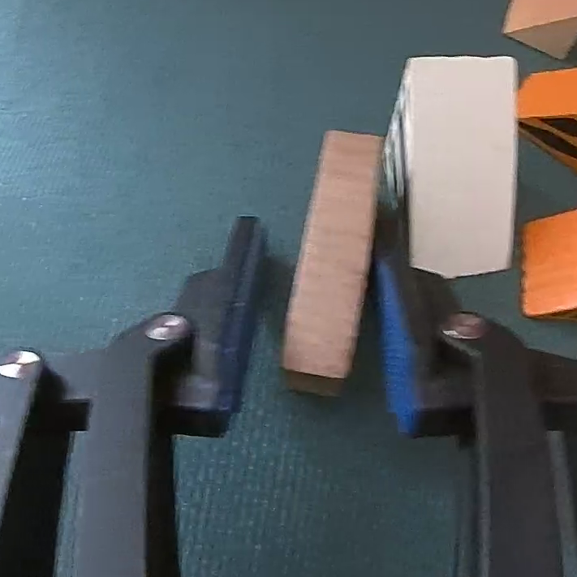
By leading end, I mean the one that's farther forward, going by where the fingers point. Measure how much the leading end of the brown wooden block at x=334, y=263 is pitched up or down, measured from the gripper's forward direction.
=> 34 degrees up.
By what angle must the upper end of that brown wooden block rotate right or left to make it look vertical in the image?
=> Turn it 9 degrees left.
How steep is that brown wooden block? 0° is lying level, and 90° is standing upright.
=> 1 degree.
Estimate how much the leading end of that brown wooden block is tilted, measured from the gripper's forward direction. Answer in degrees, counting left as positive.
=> -11
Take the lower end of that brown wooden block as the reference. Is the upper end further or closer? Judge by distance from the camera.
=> Further.
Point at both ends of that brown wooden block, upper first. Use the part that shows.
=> x=354, y=132 and x=311, y=393
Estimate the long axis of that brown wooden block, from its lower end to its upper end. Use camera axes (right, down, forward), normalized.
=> x=0.19, y=-0.93, z=0.32
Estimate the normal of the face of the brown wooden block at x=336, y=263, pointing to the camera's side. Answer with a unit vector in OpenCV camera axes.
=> x=-0.05, y=-0.34, z=-0.94
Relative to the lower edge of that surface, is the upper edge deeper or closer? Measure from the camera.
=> Deeper.
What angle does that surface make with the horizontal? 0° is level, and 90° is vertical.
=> 4 degrees.
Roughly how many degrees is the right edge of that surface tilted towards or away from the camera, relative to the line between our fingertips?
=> 0 degrees.
